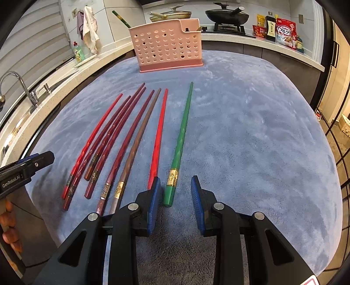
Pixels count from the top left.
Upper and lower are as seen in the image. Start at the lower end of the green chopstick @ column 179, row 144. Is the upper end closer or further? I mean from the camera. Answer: Further.
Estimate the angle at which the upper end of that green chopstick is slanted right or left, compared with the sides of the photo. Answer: 11 degrees right.
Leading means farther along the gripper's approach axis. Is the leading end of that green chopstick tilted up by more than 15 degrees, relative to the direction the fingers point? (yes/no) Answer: Yes.
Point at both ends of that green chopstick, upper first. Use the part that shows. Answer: column 192, row 81 and column 167, row 206
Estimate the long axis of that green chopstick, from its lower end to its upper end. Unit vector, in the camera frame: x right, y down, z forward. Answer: [0.18, -0.77, 0.62]
